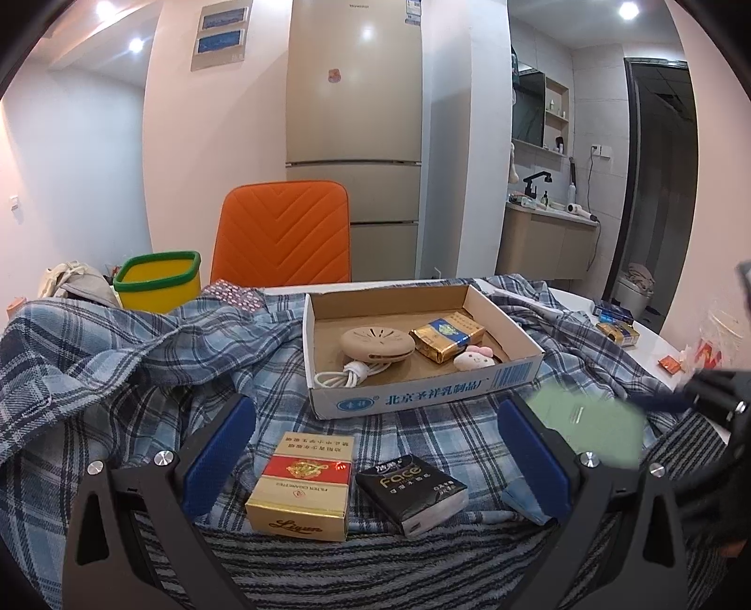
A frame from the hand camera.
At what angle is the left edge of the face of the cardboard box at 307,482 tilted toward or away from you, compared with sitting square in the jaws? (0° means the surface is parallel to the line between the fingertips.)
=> 1° toward
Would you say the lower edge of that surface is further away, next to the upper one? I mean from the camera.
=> no
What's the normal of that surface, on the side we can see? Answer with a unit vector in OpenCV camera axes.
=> [0.03, -1.00, -0.10]
